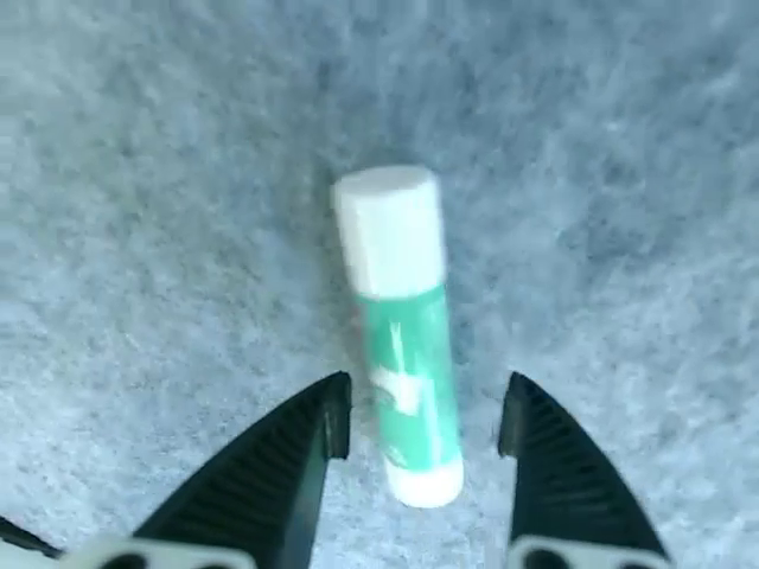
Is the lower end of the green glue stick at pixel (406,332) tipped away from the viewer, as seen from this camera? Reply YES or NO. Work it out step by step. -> Ends: lower (432,507); upper (381,167)
Axis, upper to lower (right, down, forward): x=0.15, y=0.89, z=0.43
Result: YES
